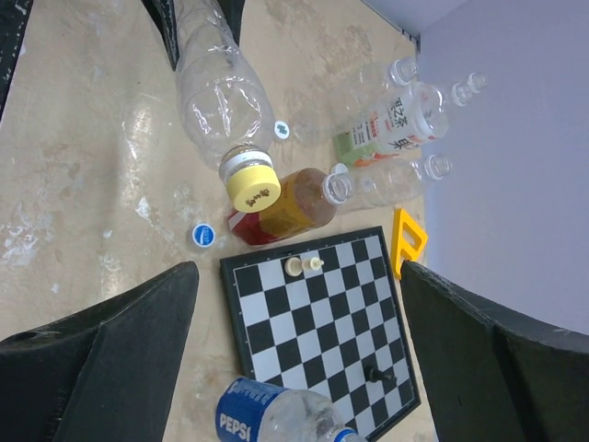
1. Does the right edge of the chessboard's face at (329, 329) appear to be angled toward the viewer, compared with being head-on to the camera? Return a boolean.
False
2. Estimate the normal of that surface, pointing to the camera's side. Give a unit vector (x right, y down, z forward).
(0.60, -0.19, -0.77)
